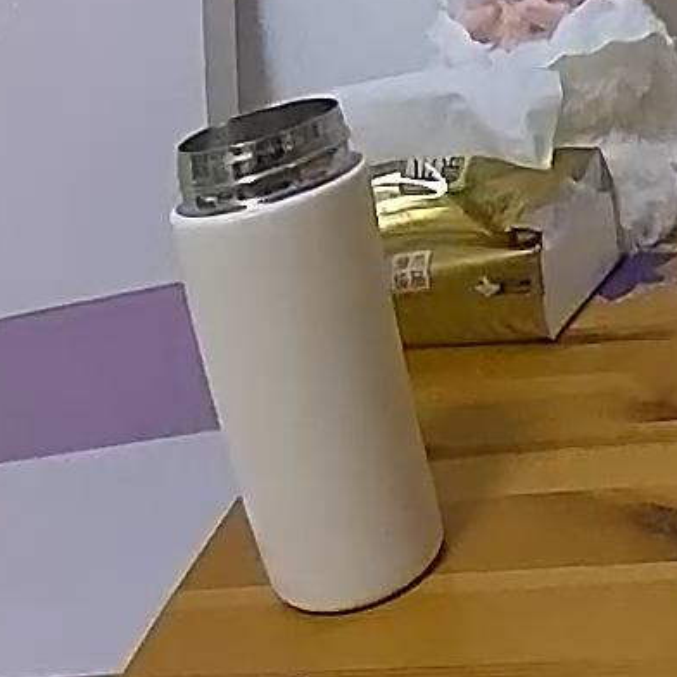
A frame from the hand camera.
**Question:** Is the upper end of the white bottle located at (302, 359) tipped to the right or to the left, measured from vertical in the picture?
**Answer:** to the left

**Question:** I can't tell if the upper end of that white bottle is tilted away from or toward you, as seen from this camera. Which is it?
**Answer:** toward me

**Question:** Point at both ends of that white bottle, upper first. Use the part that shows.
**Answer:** (256, 110) and (368, 604)

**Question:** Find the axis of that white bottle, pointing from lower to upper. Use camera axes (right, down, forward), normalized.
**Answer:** (-0.23, -0.91, -0.35)

